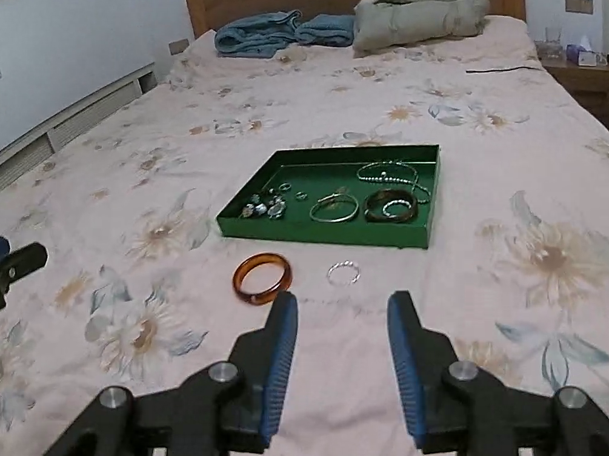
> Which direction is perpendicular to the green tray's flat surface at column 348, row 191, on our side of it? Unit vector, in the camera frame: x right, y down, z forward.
x=-0.23, y=-0.79, z=-0.57
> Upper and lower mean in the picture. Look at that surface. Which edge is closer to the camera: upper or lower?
Lower
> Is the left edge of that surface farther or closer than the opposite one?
Farther
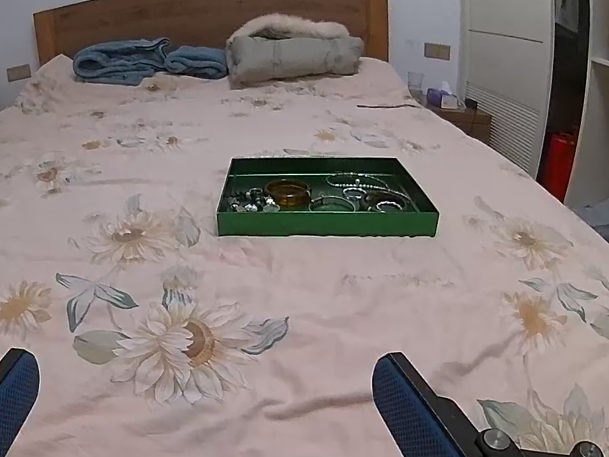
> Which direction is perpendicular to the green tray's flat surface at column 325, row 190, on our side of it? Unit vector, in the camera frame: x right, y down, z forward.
x=0.04, y=-0.90, z=-0.43
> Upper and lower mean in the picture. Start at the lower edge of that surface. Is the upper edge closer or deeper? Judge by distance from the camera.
Deeper
